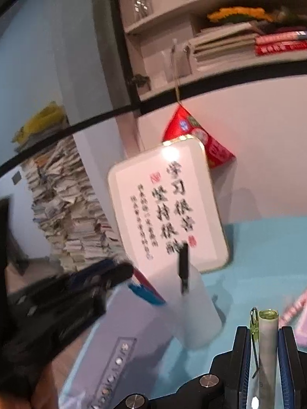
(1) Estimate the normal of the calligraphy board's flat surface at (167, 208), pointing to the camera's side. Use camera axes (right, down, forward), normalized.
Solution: x=-0.36, y=-0.02, z=-0.93
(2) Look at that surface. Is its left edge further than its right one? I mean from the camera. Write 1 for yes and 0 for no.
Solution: 1
